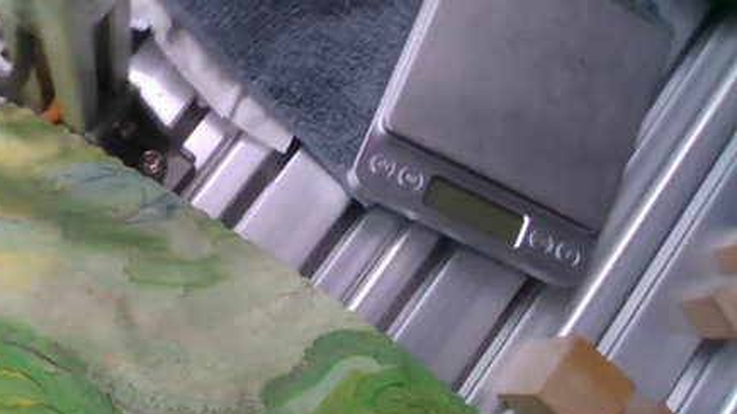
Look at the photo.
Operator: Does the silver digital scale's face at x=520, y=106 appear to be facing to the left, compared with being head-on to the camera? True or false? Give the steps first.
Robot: Normal (right, down, forward): [0.33, -0.21, -0.92]
Result: False.
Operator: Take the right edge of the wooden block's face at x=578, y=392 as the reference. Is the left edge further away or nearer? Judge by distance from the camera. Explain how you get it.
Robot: Normal (right, down, forward): [0.30, -0.22, -0.93]
Result: Nearer.
